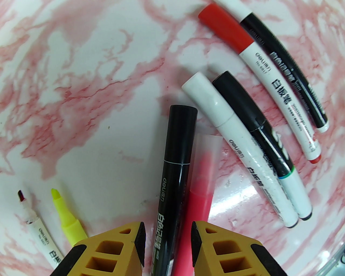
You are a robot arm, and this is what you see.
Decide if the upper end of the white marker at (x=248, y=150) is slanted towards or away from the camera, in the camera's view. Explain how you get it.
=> Ends: upper (x=190, y=77); lower (x=293, y=226)
Axis, lower to upper (right, down, forward): (-0.65, -0.76, -0.10)
Result: towards the camera
